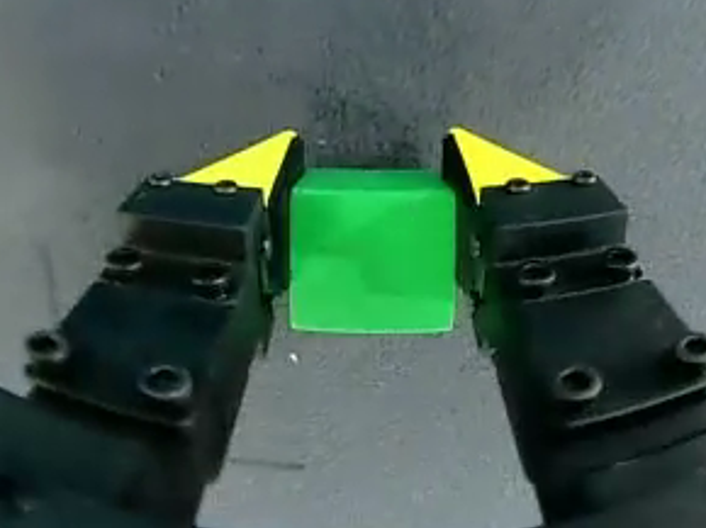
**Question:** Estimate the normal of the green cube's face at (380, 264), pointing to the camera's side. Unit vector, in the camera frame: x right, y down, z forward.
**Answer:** (-0.03, 0.28, -0.96)

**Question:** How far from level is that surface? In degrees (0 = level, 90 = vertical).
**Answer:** 2°

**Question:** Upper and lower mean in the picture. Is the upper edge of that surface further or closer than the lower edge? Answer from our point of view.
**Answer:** Closer

